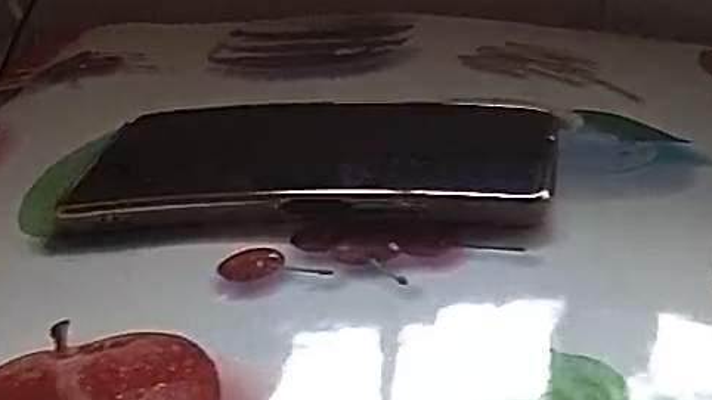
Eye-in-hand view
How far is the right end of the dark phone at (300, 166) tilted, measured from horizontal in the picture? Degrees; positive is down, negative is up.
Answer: -3
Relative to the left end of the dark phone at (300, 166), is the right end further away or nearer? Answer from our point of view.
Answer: Nearer.
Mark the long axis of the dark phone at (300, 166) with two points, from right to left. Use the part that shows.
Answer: (558, 166) and (46, 196)
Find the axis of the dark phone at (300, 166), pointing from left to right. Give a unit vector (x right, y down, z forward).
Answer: (0.99, 0.01, -0.13)
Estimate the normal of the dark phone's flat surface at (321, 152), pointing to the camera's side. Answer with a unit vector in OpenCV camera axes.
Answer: (-0.06, -0.86, -0.50)
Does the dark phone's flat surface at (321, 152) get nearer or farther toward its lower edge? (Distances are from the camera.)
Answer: Nearer.
